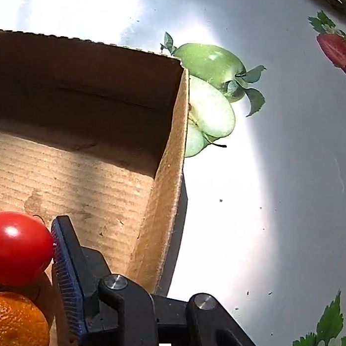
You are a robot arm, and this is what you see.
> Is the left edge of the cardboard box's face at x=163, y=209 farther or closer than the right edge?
farther
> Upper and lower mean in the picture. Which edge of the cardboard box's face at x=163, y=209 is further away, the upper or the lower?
the upper edge
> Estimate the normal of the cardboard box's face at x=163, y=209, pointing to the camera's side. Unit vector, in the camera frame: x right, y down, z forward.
x=-0.91, y=-0.29, z=-0.30
